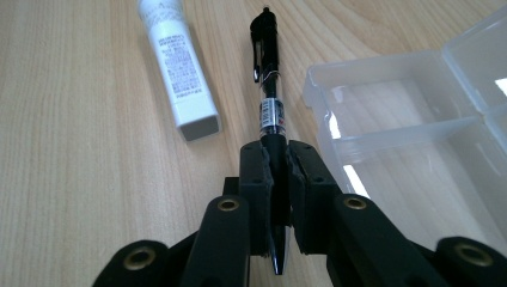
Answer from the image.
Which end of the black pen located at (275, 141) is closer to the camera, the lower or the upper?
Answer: Lower
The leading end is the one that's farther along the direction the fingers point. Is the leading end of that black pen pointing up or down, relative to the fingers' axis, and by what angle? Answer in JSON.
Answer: {"direction": "up", "degrees": 46}
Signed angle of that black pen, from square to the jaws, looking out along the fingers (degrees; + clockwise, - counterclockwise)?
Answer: -4
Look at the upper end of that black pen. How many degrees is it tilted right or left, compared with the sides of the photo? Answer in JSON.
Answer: {"direction": "left", "degrees": 6}
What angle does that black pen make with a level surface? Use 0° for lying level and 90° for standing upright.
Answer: 0 degrees
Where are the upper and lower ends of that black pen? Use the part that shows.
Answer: (262, 8) and (287, 274)
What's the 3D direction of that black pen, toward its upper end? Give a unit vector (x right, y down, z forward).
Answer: x=-0.05, y=-0.90, z=0.43
